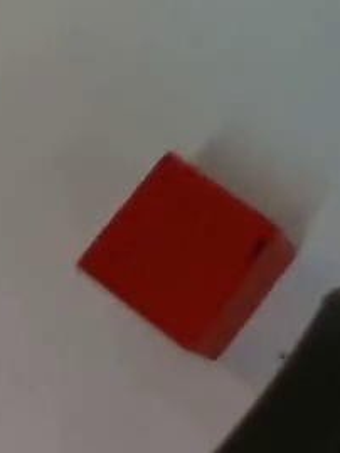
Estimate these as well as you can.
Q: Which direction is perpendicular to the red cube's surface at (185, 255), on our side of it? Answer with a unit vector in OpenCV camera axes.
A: x=-0.22, y=-0.20, z=-0.95
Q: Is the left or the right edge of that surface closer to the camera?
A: Right.
